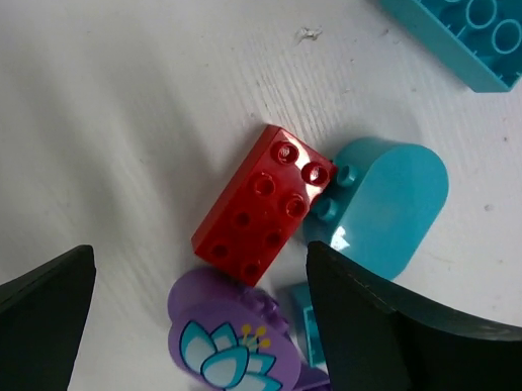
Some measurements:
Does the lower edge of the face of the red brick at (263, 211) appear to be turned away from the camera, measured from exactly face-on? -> Yes.
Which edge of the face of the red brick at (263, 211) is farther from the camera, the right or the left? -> The right edge.
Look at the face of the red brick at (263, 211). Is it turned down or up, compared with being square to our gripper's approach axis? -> Up.
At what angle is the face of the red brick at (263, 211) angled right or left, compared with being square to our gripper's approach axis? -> 7 deg right.
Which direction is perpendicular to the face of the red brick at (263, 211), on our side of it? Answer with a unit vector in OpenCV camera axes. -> x=0.20, y=0.22, z=-0.95
